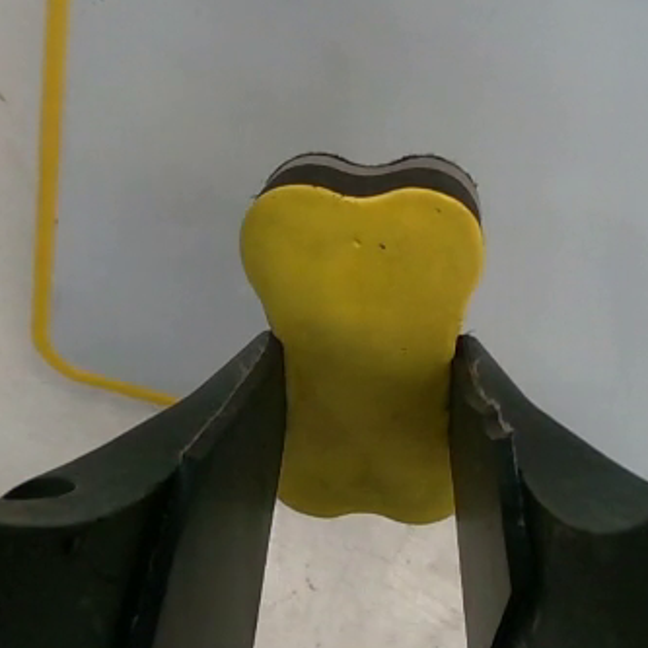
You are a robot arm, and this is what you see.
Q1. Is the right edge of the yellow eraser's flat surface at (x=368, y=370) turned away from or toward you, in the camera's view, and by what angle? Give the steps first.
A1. Normal (right, down, forward): (-0.14, 0.56, -0.81)
Result: 7° toward me.

